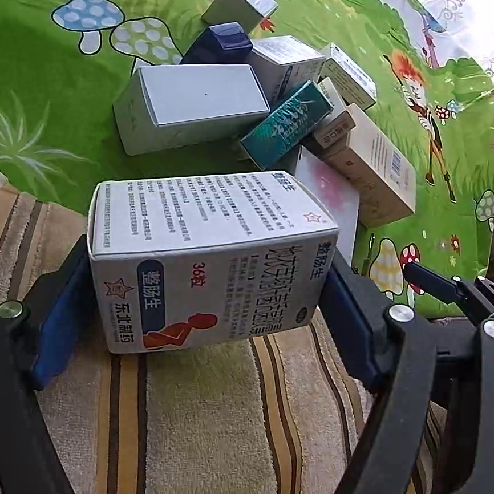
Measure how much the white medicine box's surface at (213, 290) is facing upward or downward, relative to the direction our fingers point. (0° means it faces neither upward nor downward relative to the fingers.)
5° down

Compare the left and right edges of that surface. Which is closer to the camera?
left

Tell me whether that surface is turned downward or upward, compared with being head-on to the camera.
down

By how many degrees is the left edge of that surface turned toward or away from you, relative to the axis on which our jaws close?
12° toward

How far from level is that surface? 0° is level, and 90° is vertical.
47°

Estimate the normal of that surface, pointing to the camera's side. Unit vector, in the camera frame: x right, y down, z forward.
(0.32, 0.58, -0.75)

